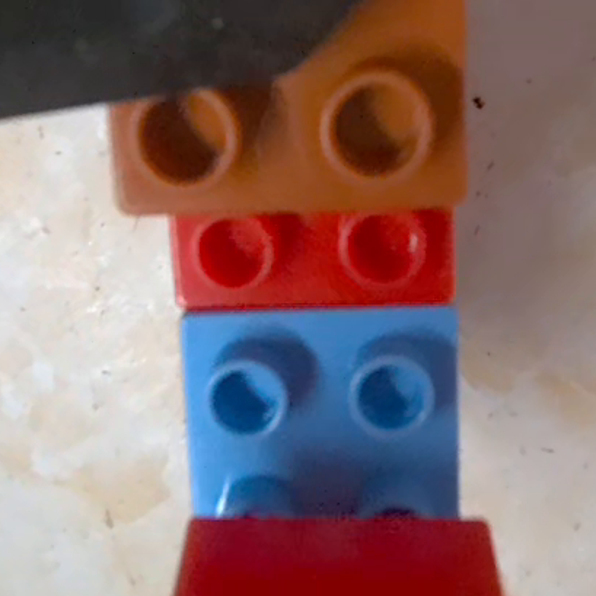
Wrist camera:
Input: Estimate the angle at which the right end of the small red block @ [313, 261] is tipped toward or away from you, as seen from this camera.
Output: 4 deg toward
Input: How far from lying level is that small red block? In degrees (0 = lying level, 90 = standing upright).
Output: 0 deg
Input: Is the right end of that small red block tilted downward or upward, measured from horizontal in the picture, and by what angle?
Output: 2 deg up
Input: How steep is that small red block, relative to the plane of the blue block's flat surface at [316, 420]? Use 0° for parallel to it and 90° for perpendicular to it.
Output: 0 deg
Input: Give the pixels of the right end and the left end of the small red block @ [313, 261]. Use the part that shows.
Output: [454, 256] and [172, 266]
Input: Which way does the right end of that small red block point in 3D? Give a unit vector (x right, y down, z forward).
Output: (1.00, -0.03, -0.09)
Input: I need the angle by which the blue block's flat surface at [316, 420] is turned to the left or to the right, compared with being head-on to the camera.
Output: 4 deg left
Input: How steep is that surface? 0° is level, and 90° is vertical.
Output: 4 deg
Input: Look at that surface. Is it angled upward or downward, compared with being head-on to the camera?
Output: down
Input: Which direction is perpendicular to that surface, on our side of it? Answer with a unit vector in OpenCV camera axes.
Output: (-0.08, 0.28, -0.96)
